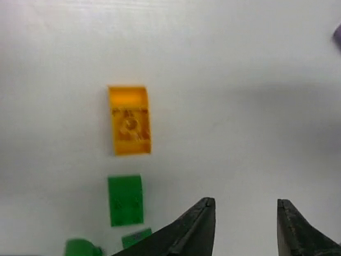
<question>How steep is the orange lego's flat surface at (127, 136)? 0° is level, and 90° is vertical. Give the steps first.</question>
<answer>Normal (right, down, forward): [0.18, 0.19, -0.97]
Up: [0.19, 0.18, -0.97]
Result: 1 degree.</answer>
